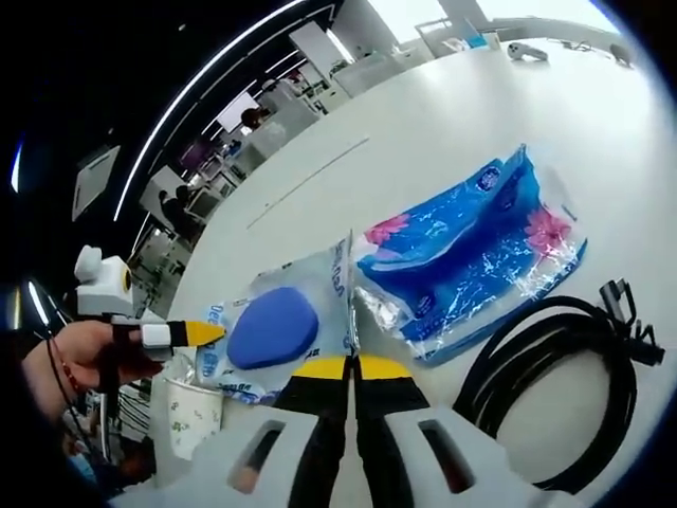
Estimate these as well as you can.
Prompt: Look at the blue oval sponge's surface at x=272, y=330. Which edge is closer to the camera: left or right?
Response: Right

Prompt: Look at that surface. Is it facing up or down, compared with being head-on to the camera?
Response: Up

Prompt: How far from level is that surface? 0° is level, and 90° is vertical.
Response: 3°

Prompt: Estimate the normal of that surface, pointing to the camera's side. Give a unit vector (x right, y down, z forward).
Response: (-0.54, -0.54, -0.64)

